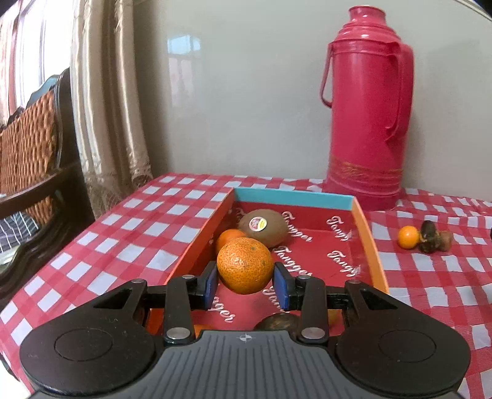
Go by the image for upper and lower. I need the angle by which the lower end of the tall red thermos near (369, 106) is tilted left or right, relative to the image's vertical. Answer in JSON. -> {"direction": "none", "degrees": 0}
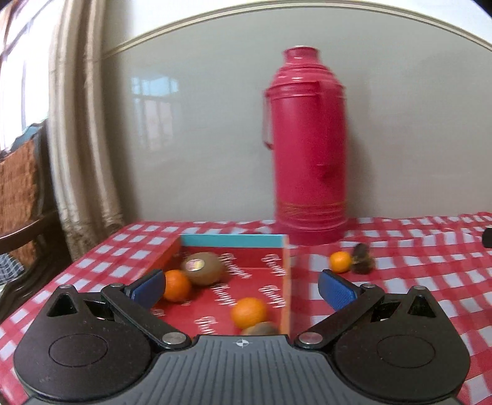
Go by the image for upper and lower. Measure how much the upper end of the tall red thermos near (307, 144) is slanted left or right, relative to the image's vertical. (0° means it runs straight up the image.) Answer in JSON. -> {"direction": "left", "degrees": 2}
